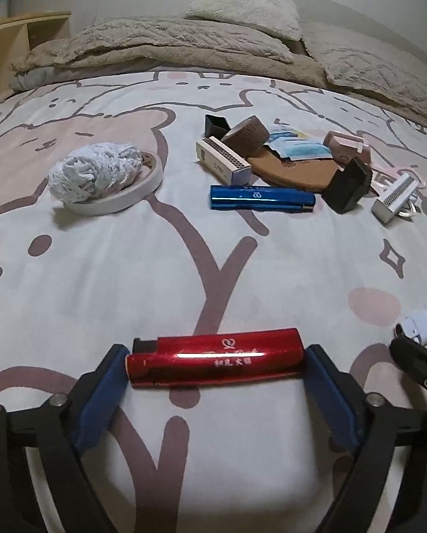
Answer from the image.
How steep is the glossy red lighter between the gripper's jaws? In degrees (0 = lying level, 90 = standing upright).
0 deg

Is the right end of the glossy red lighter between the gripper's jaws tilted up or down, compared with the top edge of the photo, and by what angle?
5 deg up

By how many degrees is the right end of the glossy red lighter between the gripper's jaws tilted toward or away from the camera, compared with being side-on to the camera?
5 deg away from the camera

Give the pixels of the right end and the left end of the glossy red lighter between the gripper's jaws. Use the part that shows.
(303,348) and (125,364)

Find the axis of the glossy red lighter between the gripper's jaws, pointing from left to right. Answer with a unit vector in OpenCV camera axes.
[0.99, -0.06, 0.10]

